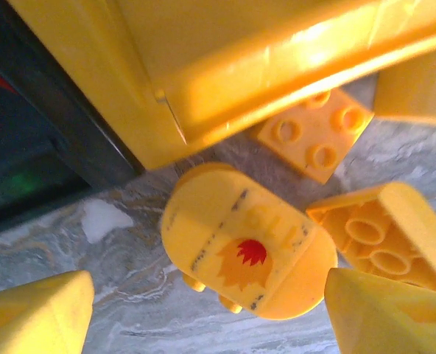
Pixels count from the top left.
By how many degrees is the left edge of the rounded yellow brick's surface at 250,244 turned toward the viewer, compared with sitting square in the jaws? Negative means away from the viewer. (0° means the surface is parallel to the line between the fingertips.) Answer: 3
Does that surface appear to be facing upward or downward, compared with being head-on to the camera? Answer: Downward
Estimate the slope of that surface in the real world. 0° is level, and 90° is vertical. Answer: 0°
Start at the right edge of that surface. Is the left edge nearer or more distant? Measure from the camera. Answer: Nearer
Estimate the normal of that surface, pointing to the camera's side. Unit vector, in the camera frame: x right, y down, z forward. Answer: (0.08, 0.13, -0.99)
